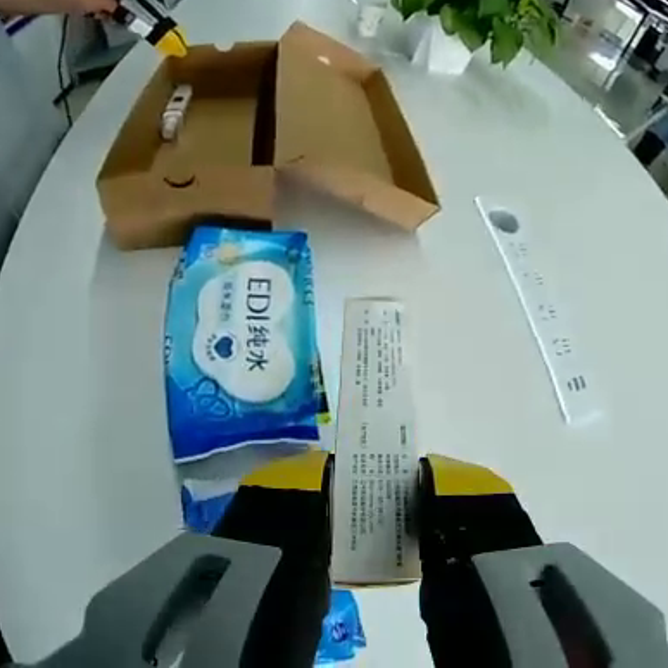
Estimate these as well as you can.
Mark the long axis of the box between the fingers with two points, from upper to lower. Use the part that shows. [376, 299] and [372, 585]
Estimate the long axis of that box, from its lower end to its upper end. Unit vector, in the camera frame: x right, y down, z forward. x=0.08, y=-0.83, z=0.55
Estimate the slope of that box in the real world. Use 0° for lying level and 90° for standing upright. 7 deg
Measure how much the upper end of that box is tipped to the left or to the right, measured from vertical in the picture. right by 1 deg
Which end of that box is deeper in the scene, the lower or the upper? upper
